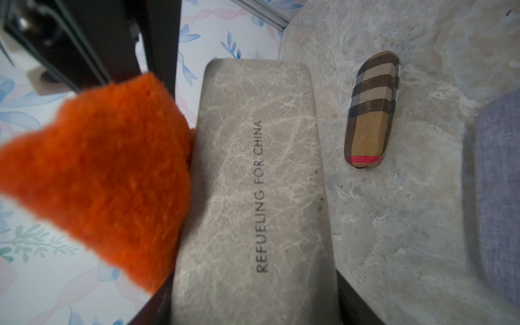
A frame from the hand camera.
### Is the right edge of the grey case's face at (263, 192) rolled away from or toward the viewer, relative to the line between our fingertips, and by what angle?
2° away

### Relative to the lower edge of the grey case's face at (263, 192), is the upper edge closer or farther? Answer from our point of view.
farther

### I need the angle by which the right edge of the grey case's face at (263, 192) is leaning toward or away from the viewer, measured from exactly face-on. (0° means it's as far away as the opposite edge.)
4° away

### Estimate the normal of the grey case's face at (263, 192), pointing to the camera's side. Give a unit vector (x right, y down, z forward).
x=0.06, y=-0.48, z=-0.88

